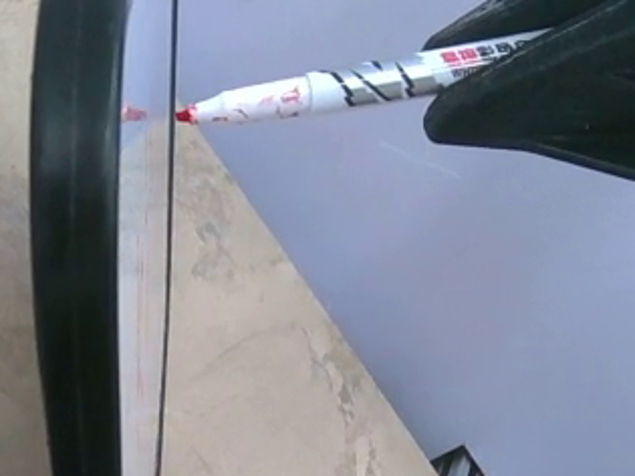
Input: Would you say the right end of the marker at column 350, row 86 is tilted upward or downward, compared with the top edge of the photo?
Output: Upward.
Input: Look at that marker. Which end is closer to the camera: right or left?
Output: The left end.
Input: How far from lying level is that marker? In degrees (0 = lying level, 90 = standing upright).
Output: 49 degrees.
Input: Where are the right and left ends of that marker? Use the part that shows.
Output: column 545, row 47 and column 177, row 121
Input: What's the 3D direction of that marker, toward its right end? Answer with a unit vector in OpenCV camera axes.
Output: x=0.96, y=-0.16, z=0.21
